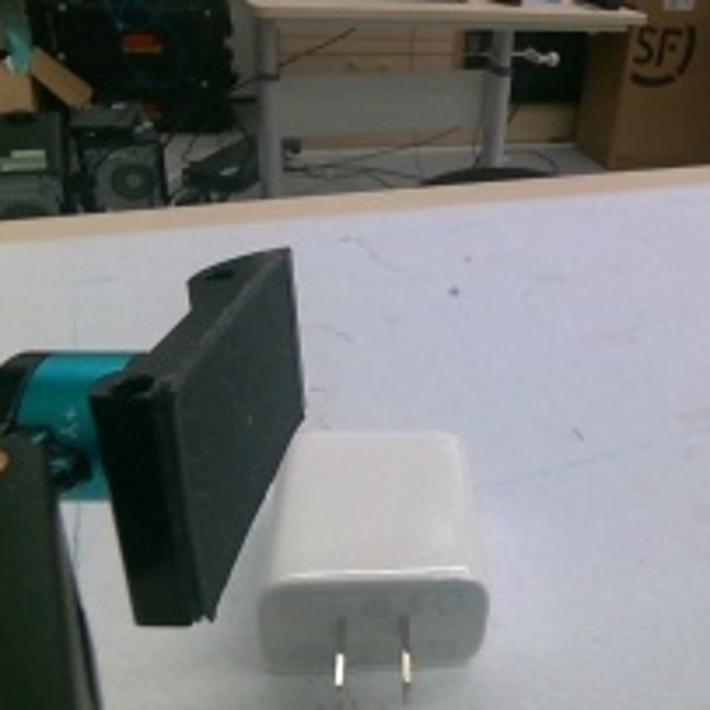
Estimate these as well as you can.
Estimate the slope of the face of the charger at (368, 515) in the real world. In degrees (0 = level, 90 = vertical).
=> 2 degrees
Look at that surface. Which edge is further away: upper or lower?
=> upper
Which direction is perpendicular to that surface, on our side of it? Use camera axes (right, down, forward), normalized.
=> x=-0.01, y=-0.87, z=-0.50
